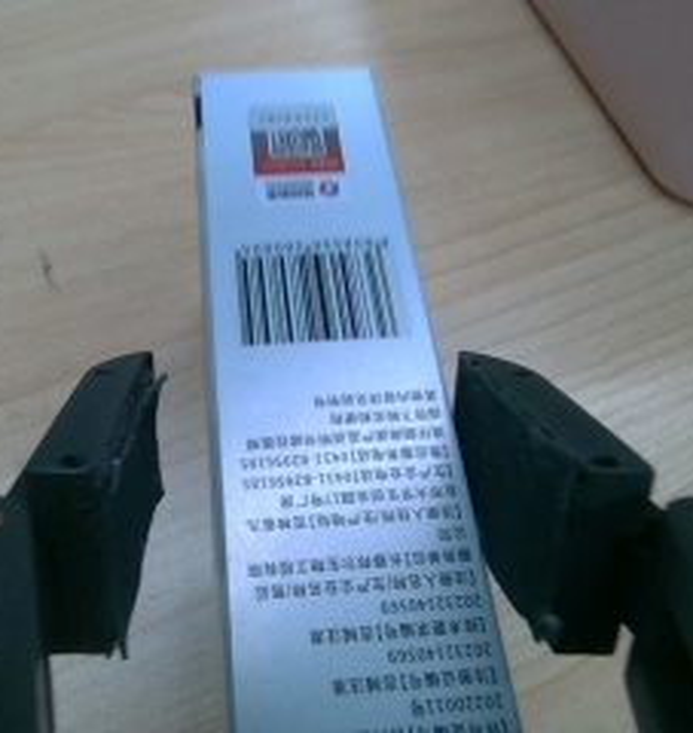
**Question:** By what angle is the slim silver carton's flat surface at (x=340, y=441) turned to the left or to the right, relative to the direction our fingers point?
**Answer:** 0 deg

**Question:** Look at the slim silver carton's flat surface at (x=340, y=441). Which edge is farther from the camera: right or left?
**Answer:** the right edge

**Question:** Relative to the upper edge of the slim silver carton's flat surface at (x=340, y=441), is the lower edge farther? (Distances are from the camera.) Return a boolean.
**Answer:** false

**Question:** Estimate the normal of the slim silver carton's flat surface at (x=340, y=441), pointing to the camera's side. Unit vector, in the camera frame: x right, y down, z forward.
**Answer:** (0.15, -0.43, -0.89)

